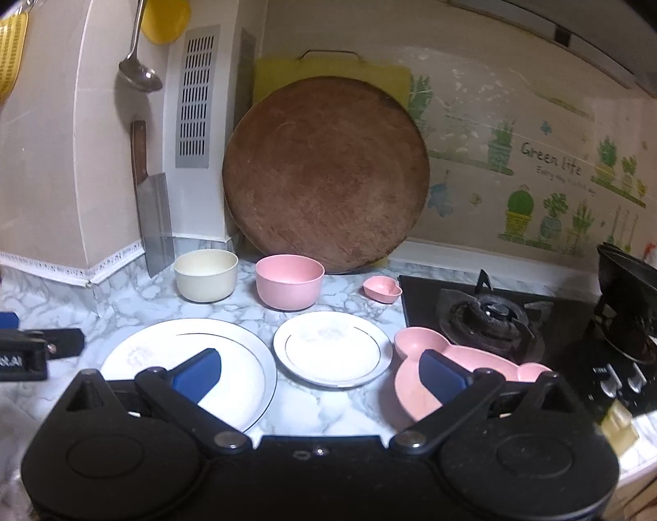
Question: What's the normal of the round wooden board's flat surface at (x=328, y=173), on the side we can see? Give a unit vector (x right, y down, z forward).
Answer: [-0.01, 0.42, -0.91]

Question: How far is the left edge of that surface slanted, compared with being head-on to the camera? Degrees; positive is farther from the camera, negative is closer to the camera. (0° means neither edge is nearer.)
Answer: 0

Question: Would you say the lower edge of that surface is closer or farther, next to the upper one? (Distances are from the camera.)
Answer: Farther

